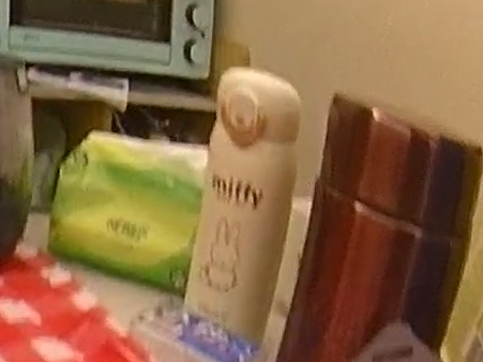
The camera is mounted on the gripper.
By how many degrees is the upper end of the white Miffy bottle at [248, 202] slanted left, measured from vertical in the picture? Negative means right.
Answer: -9
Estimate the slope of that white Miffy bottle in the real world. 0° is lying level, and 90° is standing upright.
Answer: 88°
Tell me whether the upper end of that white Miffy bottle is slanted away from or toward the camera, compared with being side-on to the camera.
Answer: toward the camera
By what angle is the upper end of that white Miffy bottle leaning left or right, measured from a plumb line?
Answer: left by 2°
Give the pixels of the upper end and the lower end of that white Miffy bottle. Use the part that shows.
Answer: [263, 71] and [223, 331]
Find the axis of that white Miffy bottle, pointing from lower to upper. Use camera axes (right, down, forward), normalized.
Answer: x=0.19, y=-0.96, z=-0.22
